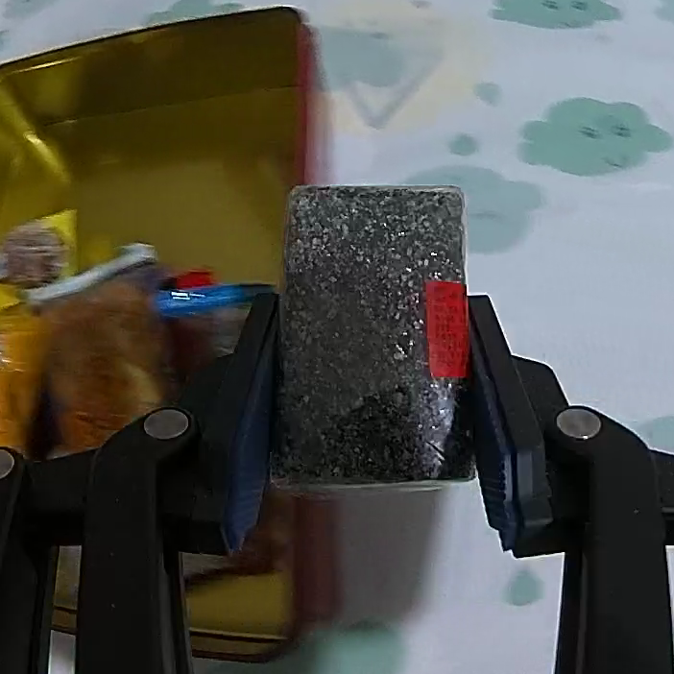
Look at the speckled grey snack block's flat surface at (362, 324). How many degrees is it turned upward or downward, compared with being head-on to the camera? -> Up by 13 degrees
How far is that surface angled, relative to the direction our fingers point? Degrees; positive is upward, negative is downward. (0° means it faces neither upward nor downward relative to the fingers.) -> 45
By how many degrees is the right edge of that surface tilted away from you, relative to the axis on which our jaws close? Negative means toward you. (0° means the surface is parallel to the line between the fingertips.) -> 2
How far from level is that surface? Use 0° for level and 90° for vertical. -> 13 degrees
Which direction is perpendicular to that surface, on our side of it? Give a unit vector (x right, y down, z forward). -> [-0.01, -0.21, -0.98]
